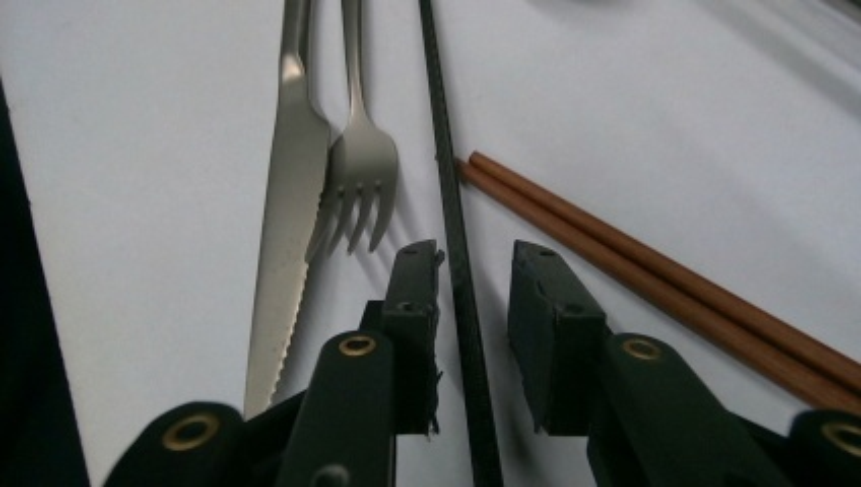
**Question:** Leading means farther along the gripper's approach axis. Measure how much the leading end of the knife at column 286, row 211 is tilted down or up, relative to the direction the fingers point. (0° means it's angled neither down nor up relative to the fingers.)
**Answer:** Up by 46°

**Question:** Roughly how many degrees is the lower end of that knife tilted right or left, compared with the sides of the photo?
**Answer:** Left by 5°

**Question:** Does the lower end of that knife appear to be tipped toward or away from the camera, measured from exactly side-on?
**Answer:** Toward the camera

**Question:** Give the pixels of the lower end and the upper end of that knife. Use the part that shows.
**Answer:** column 267, row 416 and column 307, row 0

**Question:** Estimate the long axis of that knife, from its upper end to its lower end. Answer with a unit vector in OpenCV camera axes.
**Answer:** x=0.06, y=0.90, z=-0.44

